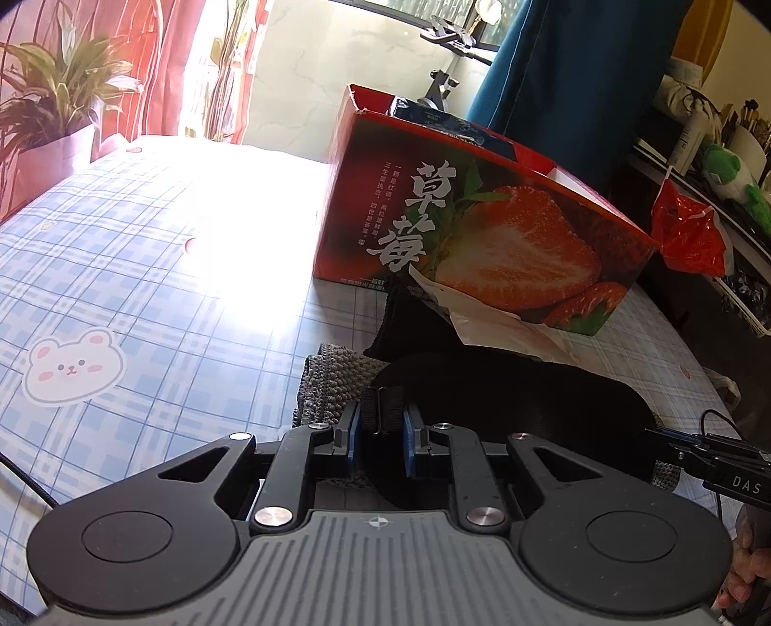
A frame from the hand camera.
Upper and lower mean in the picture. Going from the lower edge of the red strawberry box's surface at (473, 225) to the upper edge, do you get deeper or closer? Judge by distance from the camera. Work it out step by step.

Normal (right, down, forward): x=0.10, y=0.65, z=-0.75
Result: Closer.

